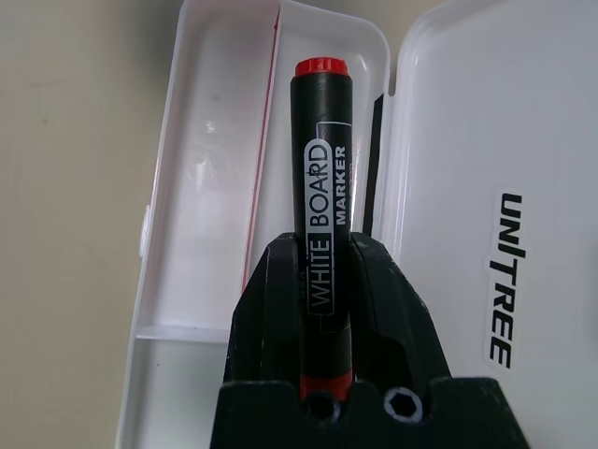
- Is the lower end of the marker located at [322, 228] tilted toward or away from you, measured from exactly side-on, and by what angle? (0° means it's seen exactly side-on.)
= Away by 8°
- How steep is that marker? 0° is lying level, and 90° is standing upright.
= 9°
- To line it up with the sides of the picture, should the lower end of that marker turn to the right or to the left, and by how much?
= Turn it left by 1°
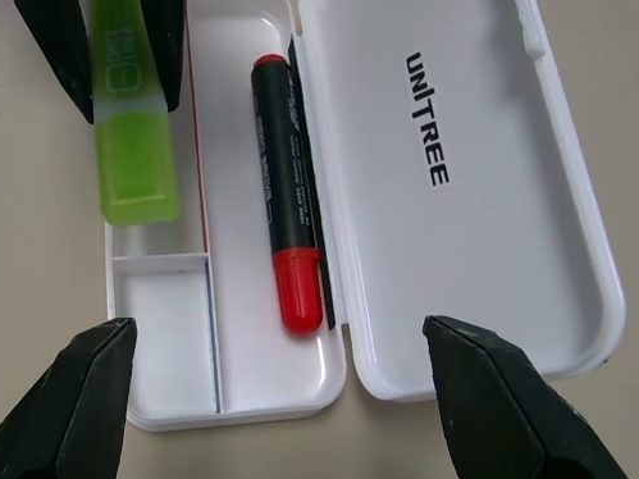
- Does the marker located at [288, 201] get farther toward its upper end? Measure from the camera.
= Yes
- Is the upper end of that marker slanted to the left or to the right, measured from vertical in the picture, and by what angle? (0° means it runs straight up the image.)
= Left by 8°
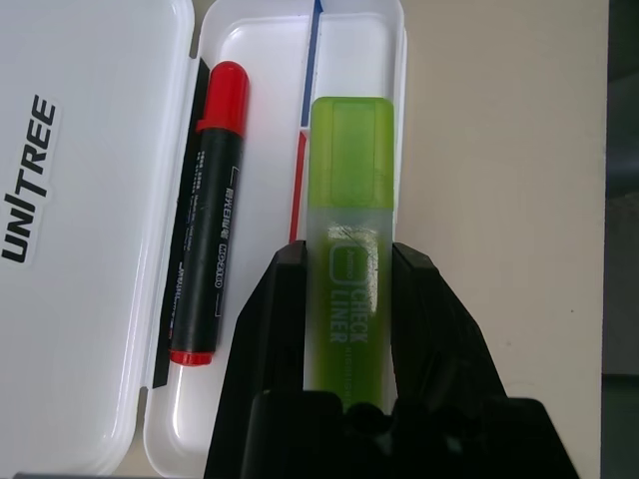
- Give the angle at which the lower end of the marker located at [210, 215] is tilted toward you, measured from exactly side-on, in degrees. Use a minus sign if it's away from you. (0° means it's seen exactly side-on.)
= 12
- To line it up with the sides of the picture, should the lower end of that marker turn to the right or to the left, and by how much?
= Turn it right by 8°
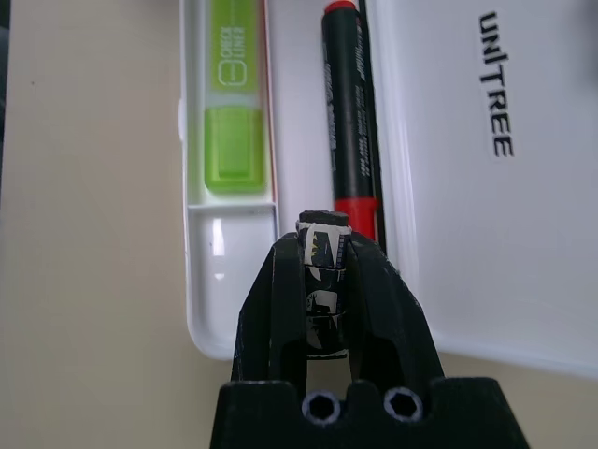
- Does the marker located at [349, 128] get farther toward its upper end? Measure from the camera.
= Yes
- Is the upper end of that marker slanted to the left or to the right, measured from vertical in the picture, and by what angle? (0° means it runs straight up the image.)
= Left by 4°
